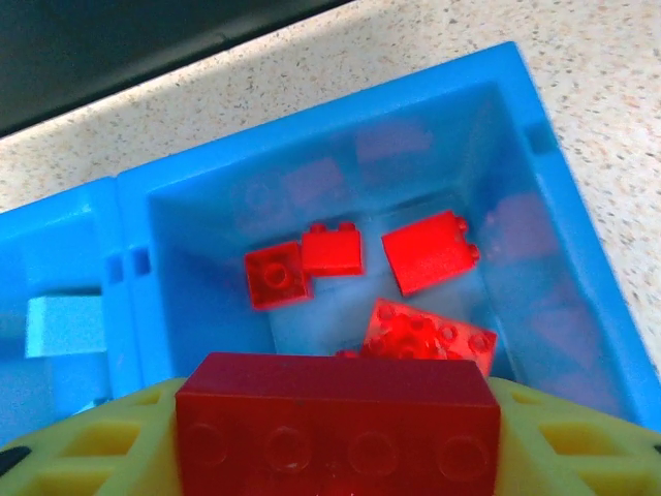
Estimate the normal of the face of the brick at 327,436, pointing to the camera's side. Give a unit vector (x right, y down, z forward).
x=-0.07, y=0.07, z=-1.00

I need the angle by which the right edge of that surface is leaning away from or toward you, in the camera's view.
5 degrees toward me

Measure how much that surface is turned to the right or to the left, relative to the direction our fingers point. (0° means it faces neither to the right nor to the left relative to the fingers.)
4 degrees to the left

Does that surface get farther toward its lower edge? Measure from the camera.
Yes

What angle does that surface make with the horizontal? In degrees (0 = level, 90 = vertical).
18 degrees

